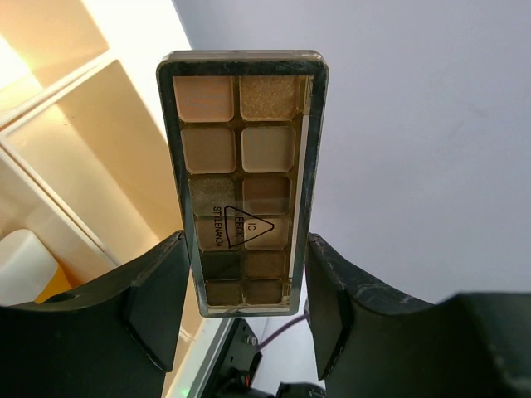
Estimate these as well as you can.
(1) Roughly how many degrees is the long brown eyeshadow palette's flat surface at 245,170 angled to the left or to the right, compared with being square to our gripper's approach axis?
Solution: Right by 1°
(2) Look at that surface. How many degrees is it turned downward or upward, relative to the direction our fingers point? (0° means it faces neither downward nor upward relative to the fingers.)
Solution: Up by 15°
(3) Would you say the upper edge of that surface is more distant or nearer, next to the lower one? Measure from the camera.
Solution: Nearer
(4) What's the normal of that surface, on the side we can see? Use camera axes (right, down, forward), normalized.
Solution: (0.03, 0.57, -0.82)
